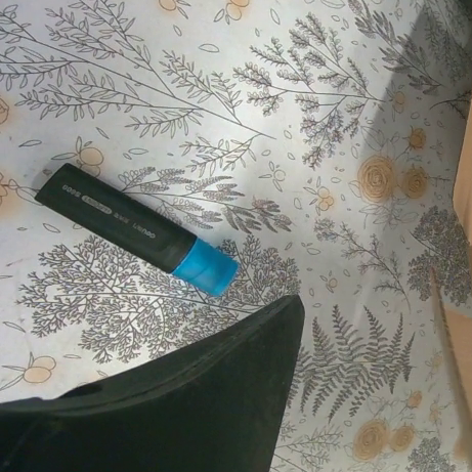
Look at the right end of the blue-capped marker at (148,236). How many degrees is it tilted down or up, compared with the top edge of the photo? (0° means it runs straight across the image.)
30° down

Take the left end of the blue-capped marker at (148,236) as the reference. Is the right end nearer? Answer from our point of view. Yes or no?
no

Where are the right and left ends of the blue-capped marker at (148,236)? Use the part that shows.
(230,283) and (49,179)

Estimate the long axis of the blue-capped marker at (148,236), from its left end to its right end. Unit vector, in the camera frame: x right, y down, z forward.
[0.78, 0.56, 0.28]

